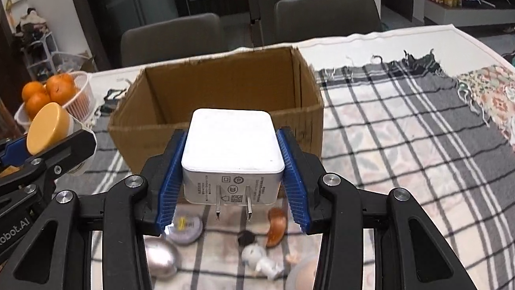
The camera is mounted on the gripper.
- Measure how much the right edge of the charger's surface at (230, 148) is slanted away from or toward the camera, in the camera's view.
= away by 2 deg
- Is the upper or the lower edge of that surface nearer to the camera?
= lower
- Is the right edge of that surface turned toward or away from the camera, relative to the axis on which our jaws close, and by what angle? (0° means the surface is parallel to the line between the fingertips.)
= away by 1 deg
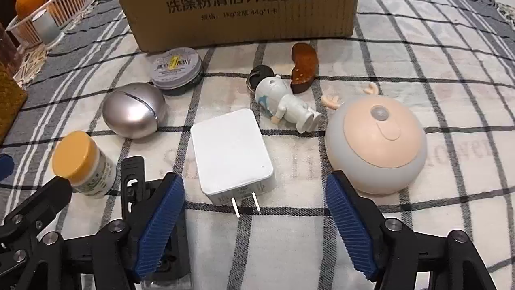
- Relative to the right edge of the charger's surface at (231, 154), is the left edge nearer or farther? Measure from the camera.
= farther
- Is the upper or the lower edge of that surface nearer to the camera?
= lower
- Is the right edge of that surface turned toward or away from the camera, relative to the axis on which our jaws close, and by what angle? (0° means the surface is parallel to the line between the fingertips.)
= toward by 7 deg
